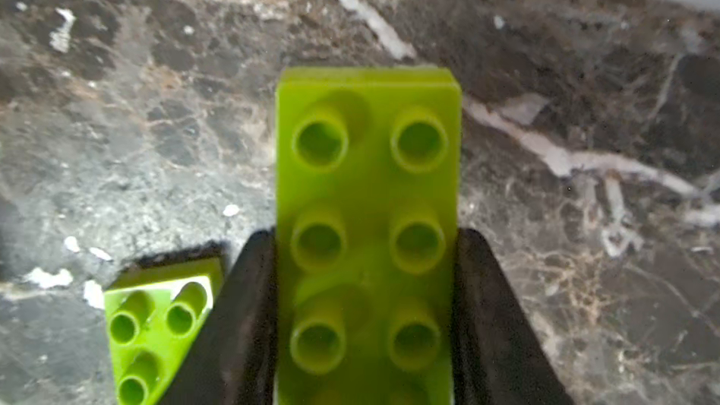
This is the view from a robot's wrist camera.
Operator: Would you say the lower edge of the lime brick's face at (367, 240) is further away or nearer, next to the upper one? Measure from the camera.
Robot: further away
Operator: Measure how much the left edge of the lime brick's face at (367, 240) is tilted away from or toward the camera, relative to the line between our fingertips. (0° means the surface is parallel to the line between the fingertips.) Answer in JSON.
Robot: {"direction": "toward", "degrees": 1}
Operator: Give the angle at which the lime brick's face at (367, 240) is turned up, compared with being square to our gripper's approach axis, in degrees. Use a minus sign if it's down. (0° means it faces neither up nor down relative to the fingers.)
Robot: 29
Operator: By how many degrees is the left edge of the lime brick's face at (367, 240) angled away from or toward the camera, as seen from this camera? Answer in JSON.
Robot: {"direction": "toward", "degrees": 3}
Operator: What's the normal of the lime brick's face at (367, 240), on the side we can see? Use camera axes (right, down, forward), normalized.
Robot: [0.03, 0.36, -0.93]
